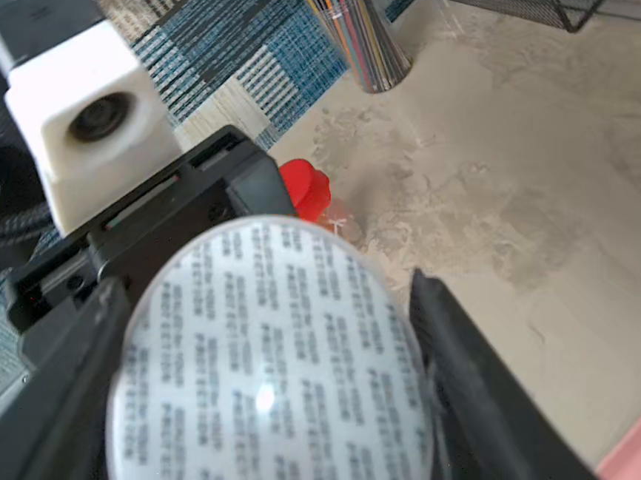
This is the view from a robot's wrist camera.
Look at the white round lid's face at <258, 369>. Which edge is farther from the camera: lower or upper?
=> upper
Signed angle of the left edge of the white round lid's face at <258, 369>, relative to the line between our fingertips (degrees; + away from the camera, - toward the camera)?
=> 1
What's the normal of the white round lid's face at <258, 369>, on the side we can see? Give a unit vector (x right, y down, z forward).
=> (0.07, -0.38, -0.92)
